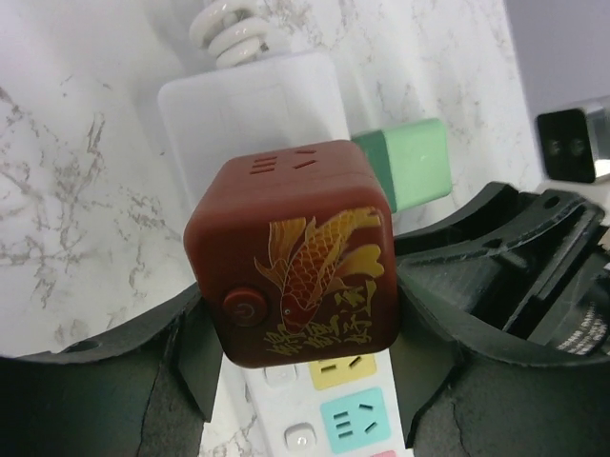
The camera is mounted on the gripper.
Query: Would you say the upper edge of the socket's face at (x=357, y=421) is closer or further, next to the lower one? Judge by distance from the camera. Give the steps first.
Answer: Normal (right, down, forward): [0.13, 0.14, -0.98]
Result: Closer
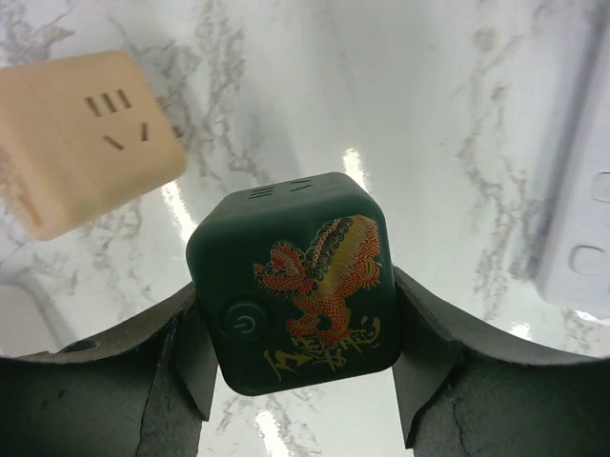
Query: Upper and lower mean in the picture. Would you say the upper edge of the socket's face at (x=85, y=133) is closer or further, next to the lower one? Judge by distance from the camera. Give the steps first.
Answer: Normal (right, down, forward): [0.61, -0.15, -0.78]
Result: Further
